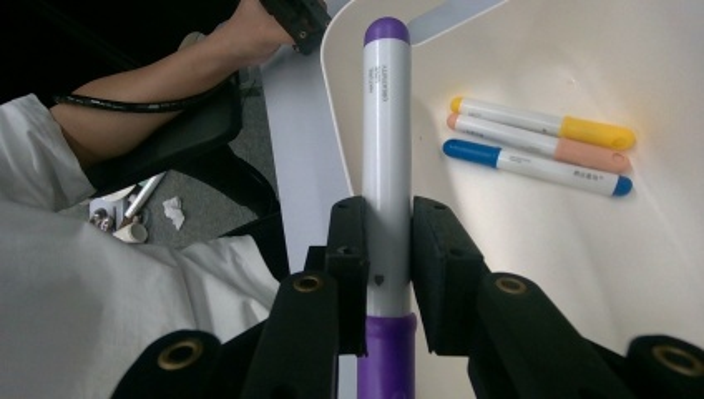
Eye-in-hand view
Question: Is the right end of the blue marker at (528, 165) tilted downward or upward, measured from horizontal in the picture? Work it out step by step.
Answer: Ends: right (630, 189); left (444, 145)
Result: Down.

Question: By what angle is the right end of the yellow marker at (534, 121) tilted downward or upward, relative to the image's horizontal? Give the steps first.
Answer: Ends: right (634, 141); left (450, 104)
Result: 11 degrees down.

